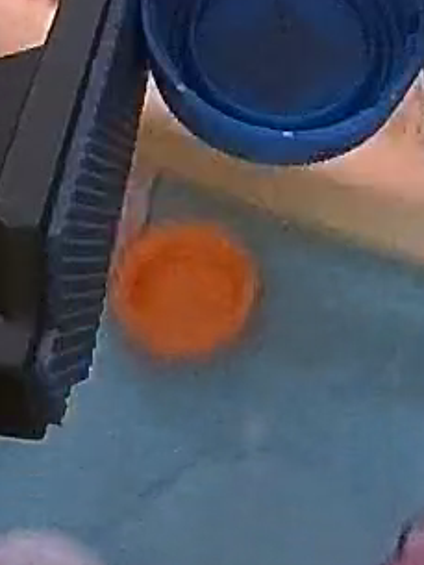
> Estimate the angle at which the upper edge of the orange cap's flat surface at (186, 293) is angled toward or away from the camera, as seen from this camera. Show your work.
Normal (right, down, forward): [-0.18, -0.31, -0.93]
Result: 18 degrees away from the camera.
